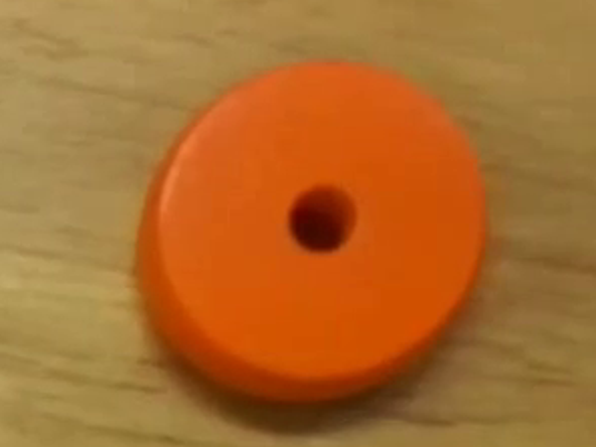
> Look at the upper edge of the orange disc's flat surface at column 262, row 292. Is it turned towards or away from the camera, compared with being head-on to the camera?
Away
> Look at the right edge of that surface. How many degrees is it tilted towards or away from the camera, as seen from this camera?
12° away
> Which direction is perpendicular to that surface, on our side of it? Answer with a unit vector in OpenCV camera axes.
[0.21, -0.31, -0.93]
